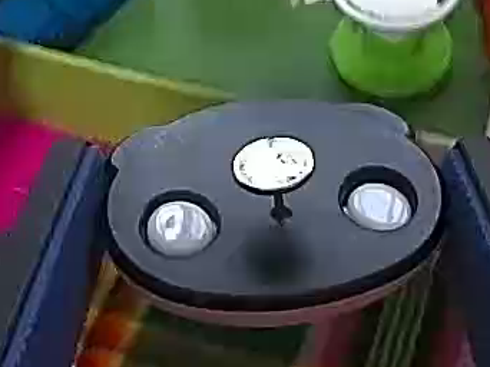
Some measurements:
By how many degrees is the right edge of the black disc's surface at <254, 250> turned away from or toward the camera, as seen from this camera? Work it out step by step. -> Normal (right, down, forward): x=-0.10, y=-0.64, z=-0.76
Result: 7 degrees toward the camera
